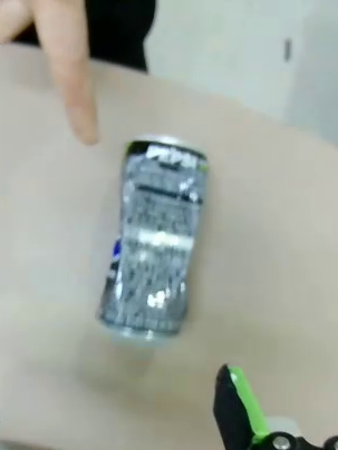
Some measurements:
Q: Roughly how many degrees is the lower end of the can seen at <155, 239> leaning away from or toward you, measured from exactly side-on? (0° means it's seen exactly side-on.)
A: toward by 7 degrees
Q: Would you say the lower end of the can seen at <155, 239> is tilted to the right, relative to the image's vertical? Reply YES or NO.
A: NO
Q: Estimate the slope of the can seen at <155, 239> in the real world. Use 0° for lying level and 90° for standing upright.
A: 1 degree
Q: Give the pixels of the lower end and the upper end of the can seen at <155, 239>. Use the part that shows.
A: <138, 336> and <170, 142>
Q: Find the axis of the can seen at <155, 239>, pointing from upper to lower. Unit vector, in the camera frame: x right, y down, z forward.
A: x=-0.16, y=0.98, z=-0.15
